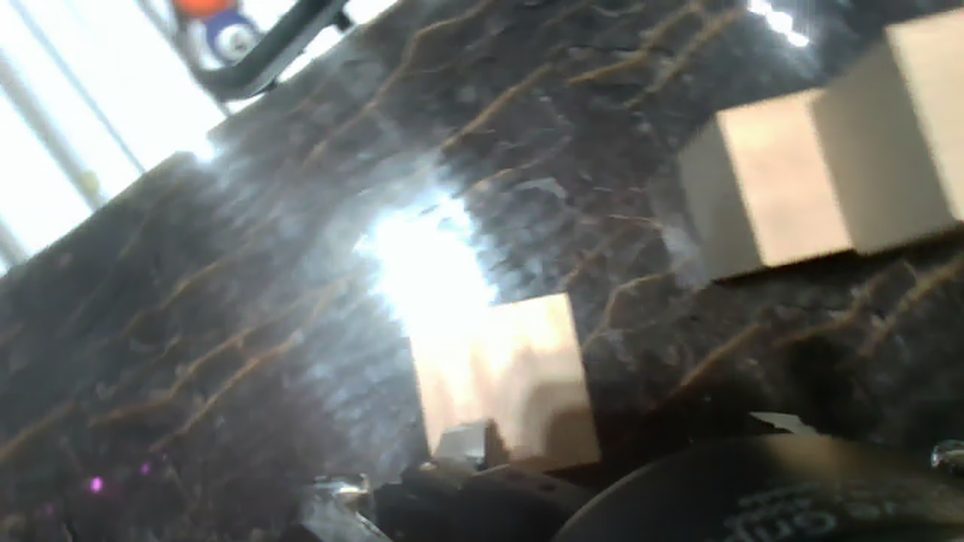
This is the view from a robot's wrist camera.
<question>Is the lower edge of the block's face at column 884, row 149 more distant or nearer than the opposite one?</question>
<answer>More distant</answer>
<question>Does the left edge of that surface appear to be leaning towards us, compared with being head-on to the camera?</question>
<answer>No</answer>
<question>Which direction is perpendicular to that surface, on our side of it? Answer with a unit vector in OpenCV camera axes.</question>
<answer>[-0.97, 0.24, 0.01]</answer>
